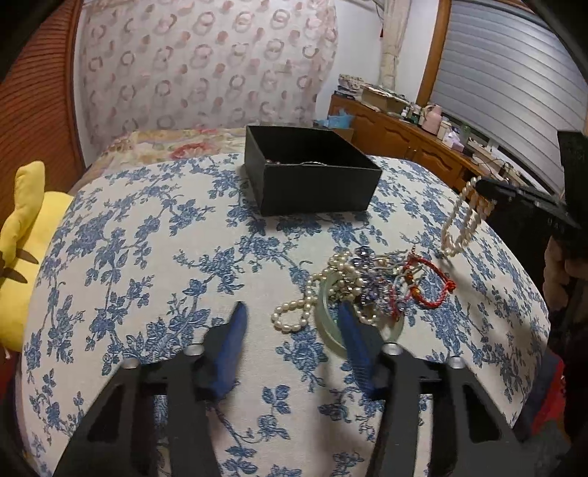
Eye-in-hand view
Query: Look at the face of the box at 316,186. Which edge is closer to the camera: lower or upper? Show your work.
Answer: Normal (right, down, forward): [0.29, 0.71, -0.65]
Result: The upper edge.
